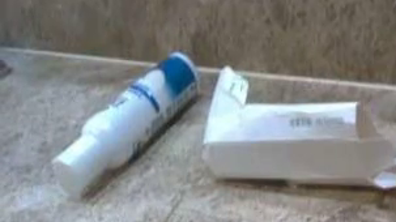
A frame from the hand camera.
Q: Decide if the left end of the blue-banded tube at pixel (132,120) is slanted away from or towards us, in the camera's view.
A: Towards
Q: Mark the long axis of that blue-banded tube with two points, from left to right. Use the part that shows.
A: (59,183) and (195,66)
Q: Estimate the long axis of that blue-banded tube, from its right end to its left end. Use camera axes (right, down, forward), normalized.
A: (-0.61, 0.51, -0.61)
